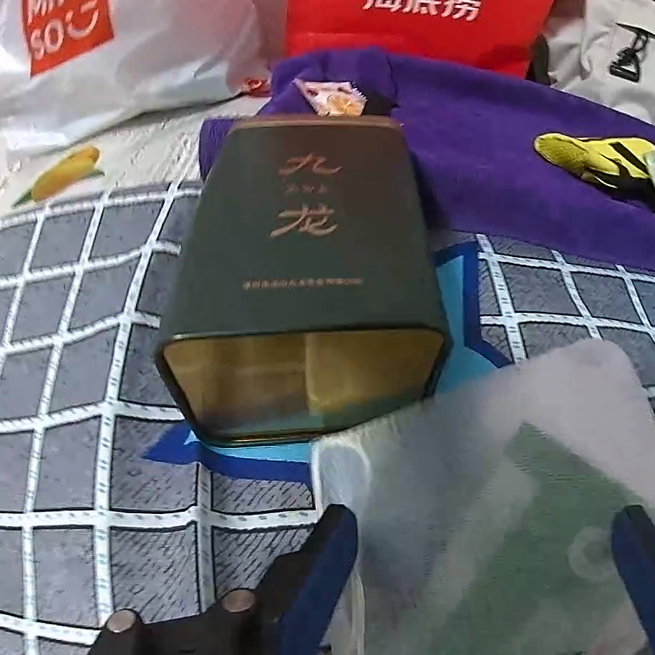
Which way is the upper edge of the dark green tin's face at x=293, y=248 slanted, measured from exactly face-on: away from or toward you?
Away from me

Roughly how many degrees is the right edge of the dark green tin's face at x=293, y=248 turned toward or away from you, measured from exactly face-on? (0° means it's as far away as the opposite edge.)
4 degrees toward me

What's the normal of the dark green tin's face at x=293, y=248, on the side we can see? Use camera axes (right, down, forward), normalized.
x=0.00, y=-0.62, z=-0.79

